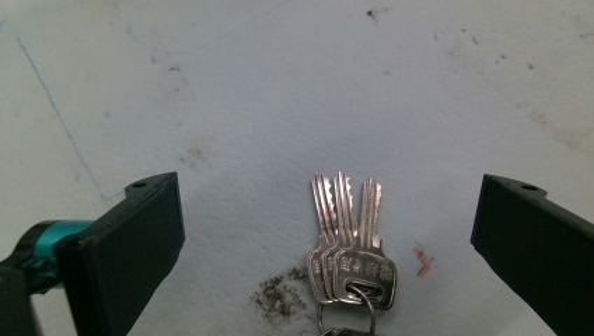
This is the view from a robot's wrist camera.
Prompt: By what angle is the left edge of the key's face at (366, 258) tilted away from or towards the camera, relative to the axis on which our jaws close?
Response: 5 deg towards the camera

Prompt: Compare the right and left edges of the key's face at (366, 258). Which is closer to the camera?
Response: the left edge

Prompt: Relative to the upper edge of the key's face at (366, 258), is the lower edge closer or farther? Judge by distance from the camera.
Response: closer

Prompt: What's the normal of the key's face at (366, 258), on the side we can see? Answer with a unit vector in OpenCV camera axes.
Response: [0.08, -0.51, -0.86]

